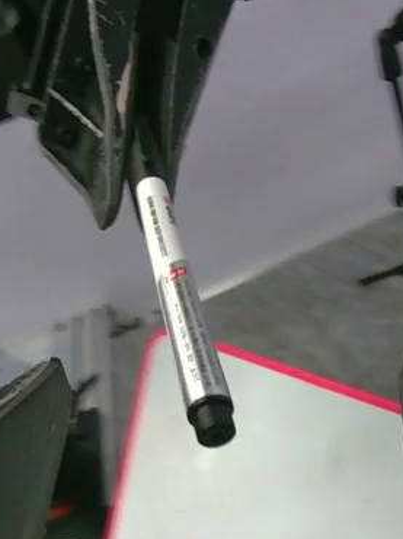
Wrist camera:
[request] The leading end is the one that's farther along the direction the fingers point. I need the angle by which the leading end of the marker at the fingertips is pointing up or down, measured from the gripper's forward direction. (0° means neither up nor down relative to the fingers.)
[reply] 10 degrees down
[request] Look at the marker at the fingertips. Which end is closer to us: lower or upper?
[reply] lower
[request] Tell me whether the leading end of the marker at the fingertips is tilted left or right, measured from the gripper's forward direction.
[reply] left
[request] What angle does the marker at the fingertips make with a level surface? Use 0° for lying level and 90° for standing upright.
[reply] 6 degrees
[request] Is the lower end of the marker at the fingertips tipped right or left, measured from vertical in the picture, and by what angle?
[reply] 16 degrees right
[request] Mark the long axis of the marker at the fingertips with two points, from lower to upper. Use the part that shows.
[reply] (221, 446) and (144, 178)
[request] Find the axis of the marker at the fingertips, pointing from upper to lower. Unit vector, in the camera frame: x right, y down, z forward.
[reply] [0.21, 0.60, -0.77]
